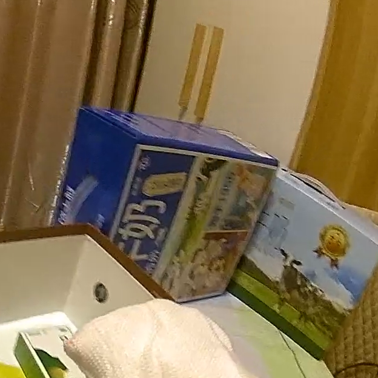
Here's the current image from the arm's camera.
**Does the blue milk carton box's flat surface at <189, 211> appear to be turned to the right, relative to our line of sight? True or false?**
True

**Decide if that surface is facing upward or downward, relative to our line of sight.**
Downward

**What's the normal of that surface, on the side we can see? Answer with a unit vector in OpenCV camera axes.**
x=0.68, y=0.45, z=-0.58

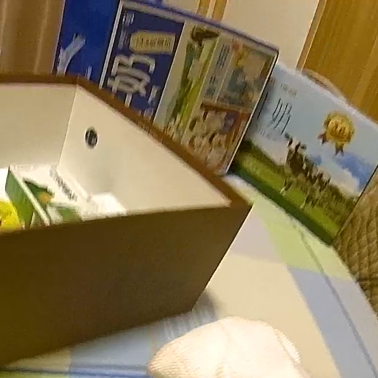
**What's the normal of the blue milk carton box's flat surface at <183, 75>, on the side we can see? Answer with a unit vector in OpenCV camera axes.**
x=0.60, y=0.57, z=-0.56

